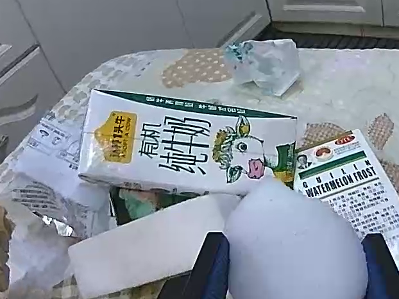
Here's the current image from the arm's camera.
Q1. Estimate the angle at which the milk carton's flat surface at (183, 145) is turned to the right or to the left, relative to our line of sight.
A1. 2° right

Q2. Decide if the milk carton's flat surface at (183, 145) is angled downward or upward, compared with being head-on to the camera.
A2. Up

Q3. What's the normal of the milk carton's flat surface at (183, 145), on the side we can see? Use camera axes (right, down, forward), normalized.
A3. [0.08, -0.18, -0.98]

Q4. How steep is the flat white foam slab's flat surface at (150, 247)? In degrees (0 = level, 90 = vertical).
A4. 30°

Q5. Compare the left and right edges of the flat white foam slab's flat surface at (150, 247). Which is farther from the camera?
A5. Left

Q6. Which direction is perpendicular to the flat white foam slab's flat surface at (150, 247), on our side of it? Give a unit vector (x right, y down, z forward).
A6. [-0.25, -0.32, -0.91]

